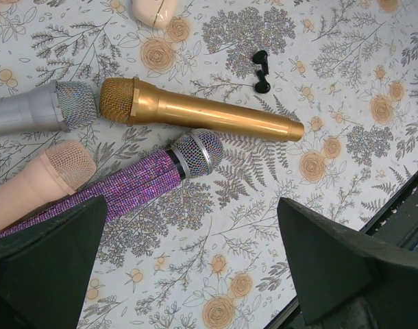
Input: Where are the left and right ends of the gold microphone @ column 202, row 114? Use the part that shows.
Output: column 100, row 96 and column 304, row 132
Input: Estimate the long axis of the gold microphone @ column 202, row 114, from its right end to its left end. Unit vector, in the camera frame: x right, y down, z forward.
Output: [-0.91, -0.10, -0.41]
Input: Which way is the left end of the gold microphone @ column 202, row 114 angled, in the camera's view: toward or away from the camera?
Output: Toward the camera
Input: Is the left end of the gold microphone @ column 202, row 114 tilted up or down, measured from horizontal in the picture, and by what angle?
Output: Up by 10 degrees
